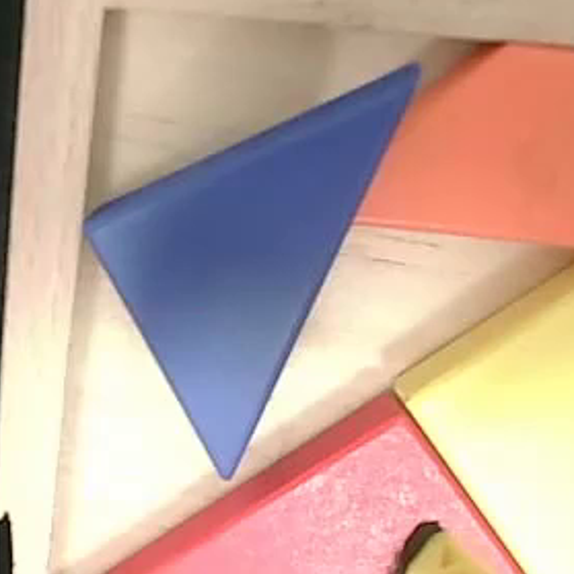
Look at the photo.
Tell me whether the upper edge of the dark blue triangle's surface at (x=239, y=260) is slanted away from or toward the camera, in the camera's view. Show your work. Normal (right, down, forward): x=0.12, y=0.29, z=-0.95
Result: toward
